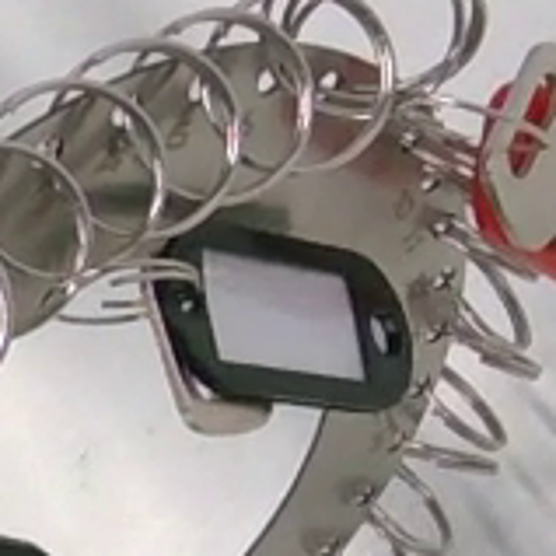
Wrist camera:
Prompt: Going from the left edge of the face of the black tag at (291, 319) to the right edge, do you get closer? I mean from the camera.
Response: No.

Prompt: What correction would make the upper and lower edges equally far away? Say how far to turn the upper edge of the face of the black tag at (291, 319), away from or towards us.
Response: Turn it 8° towards us.

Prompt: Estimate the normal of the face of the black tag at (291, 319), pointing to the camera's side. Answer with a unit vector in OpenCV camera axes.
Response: [0.64, -0.13, -0.76]

